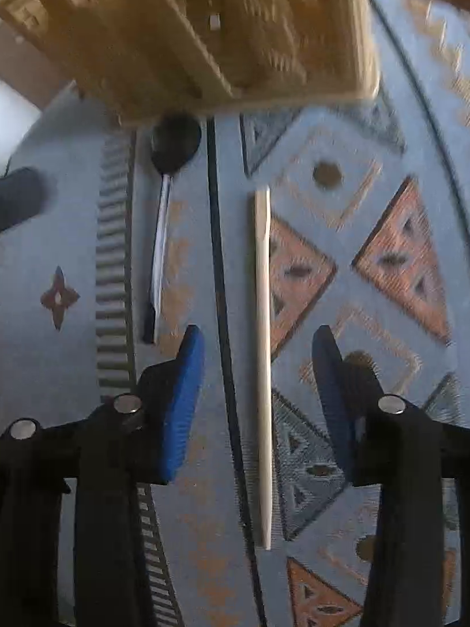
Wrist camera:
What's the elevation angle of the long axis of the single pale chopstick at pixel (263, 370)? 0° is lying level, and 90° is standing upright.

0°

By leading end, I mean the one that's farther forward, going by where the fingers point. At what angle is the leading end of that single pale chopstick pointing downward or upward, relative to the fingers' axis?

upward by 60°

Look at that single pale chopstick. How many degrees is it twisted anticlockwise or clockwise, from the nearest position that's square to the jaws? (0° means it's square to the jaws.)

anticlockwise by 1°

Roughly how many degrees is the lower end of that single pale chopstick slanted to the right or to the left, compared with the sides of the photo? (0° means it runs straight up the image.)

to the right by 1°

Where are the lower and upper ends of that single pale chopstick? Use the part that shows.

(266, 549) and (260, 187)

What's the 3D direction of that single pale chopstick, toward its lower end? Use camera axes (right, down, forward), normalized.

[0.00, 1.00, -0.09]

